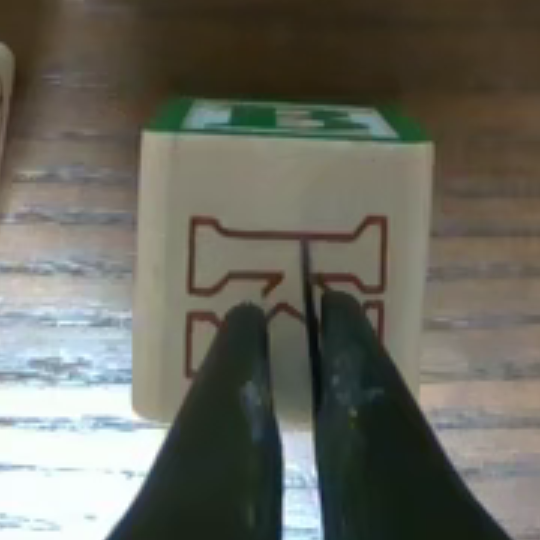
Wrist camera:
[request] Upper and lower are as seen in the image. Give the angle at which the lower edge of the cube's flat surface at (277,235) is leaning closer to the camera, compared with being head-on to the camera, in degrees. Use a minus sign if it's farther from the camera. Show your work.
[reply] Normal (right, down, forward): x=-0.02, y=0.24, z=-0.97
Result: -12
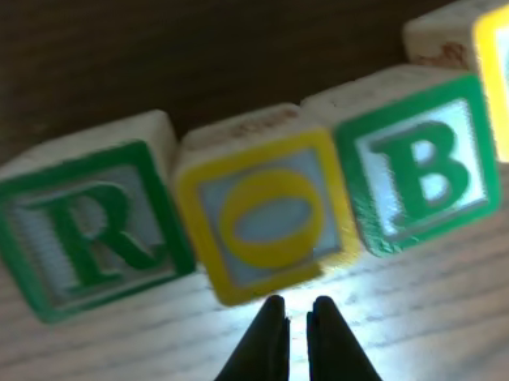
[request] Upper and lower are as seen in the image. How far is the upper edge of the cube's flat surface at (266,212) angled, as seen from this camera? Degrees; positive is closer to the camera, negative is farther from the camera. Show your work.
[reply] Normal (right, down, forward): x=0.07, y=0.30, z=-0.95
Result: 20
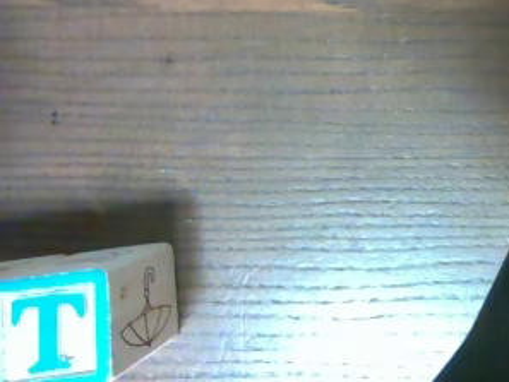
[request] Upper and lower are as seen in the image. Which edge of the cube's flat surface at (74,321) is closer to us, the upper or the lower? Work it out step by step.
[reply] Normal (right, down, forward): x=-0.37, y=0.10, z=-0.93
Result: Upper
